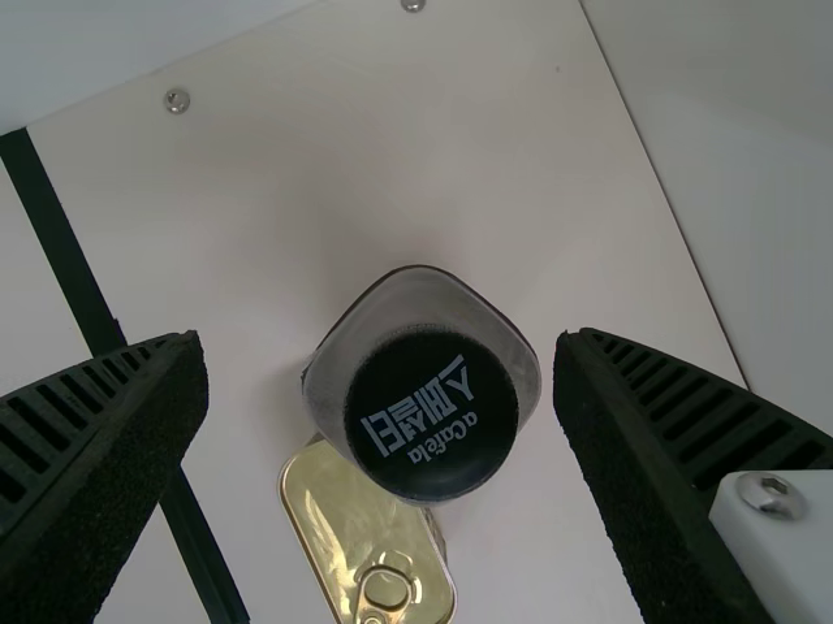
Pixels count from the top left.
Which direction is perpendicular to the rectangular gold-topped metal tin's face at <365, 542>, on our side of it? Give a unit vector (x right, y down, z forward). [-0.02, 0.04, -1.00]
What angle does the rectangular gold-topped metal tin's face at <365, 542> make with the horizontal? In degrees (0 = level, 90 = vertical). 4°.
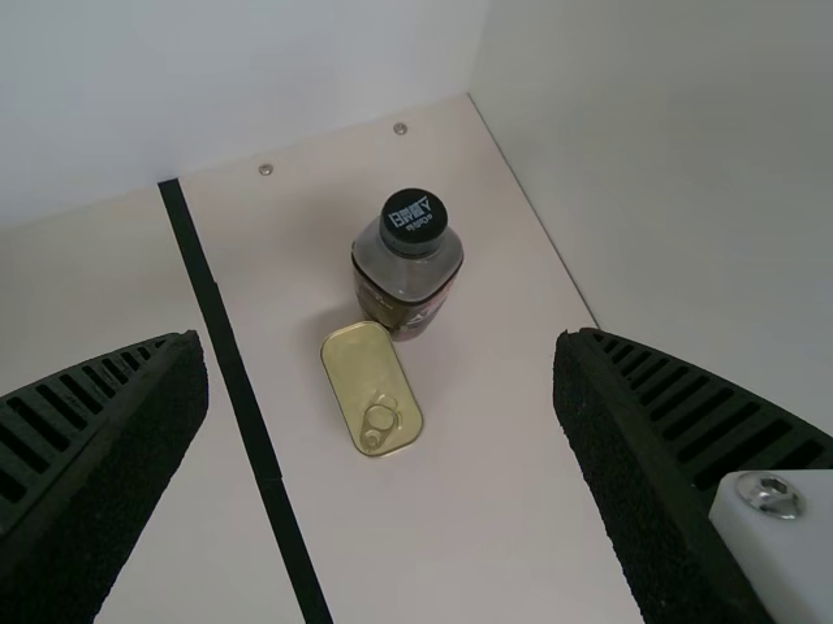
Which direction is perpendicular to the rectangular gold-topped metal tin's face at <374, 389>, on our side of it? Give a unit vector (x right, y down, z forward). [0.06, -0.29, -0.96]
